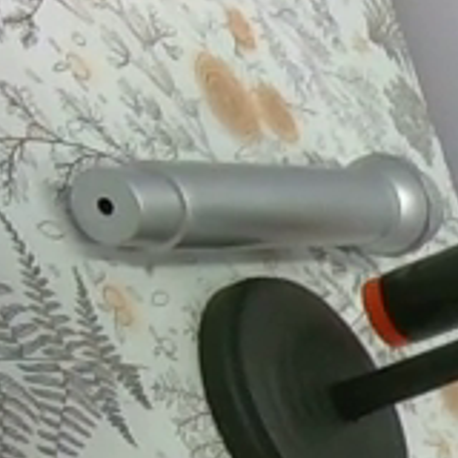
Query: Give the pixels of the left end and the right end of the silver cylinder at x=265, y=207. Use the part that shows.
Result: x=66, y=205 and x=441, y=208
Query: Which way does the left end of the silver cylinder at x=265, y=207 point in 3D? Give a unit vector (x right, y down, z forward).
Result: (-0.55, 0.05, -0.83)
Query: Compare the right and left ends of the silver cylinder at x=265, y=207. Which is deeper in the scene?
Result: the right end
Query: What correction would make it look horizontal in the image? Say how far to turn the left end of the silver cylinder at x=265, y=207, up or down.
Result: turn it 1° down
